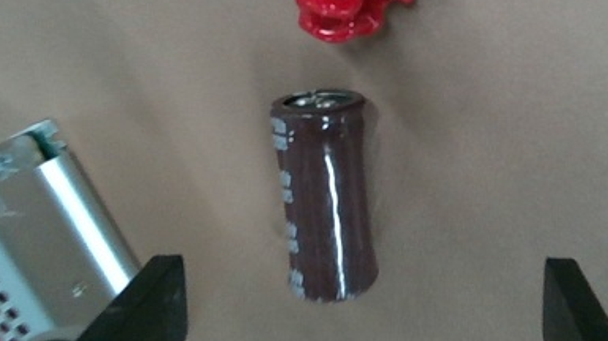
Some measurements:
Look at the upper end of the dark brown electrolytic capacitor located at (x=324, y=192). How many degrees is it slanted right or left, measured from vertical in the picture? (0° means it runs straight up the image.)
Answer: Left by 4°.
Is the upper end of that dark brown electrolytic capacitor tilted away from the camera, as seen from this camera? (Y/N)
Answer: N
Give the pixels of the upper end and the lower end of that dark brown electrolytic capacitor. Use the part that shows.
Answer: (x=316, y=89) and (x=332, y=302)
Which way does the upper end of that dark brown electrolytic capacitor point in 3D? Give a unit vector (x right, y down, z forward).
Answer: x=-0.09, y=-0.95, z=-0.31
